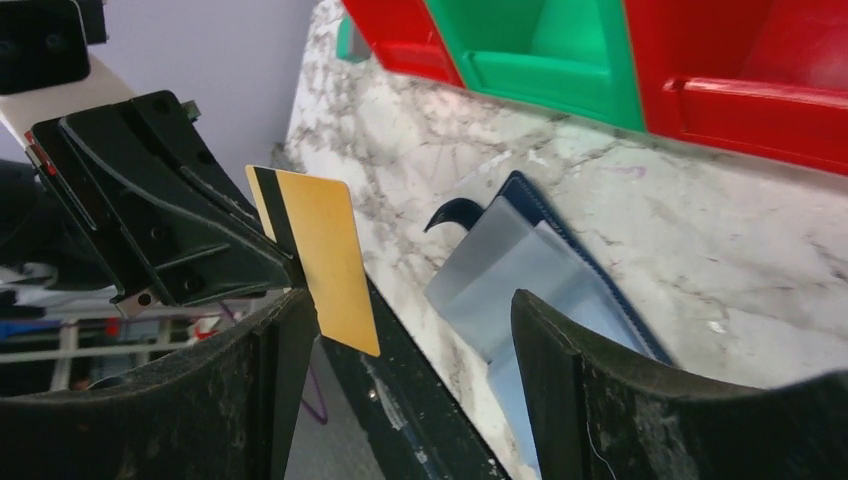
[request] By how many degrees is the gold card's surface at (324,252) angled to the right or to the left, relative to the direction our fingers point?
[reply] to the left by 33 degrees
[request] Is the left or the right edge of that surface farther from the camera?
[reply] the left edge
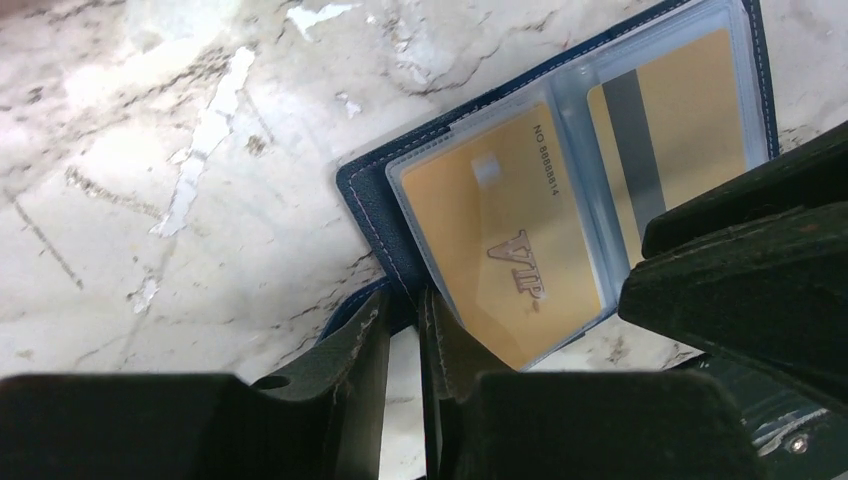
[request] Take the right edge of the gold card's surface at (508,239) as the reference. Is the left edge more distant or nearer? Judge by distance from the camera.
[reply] nearer
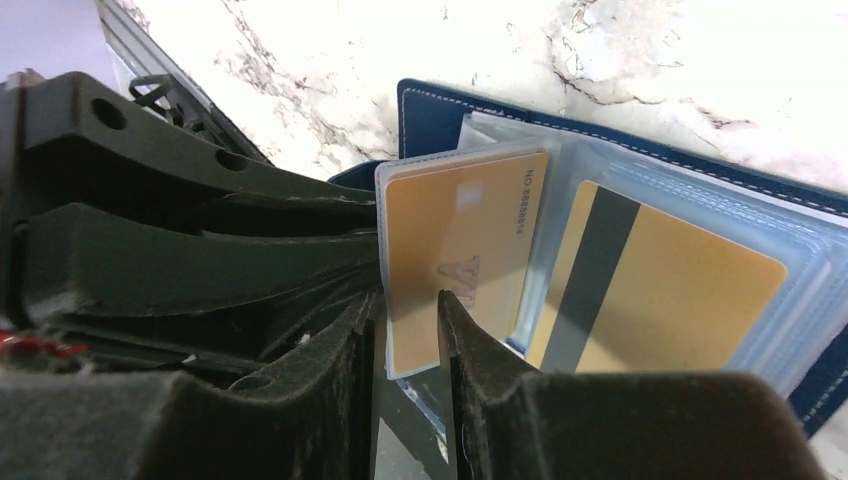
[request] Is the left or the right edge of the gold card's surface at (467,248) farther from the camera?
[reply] the right edge
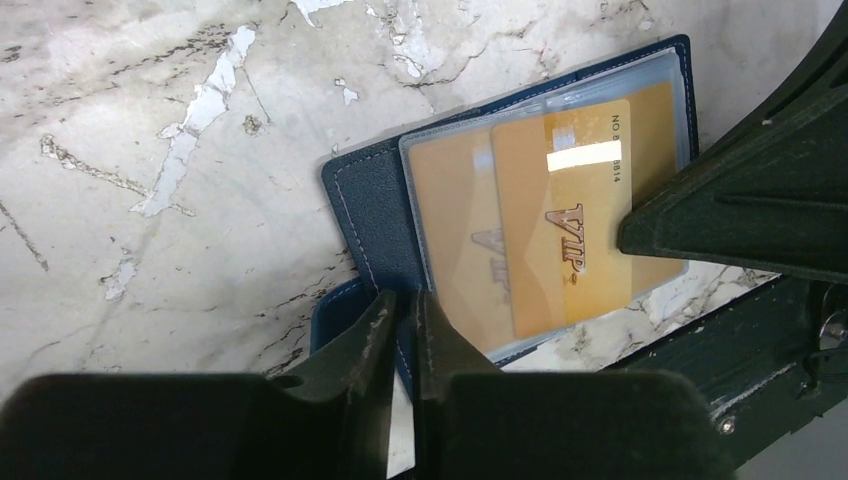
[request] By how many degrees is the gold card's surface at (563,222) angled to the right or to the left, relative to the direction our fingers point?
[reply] to the right by 20 degrees
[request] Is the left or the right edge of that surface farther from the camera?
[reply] the right edge
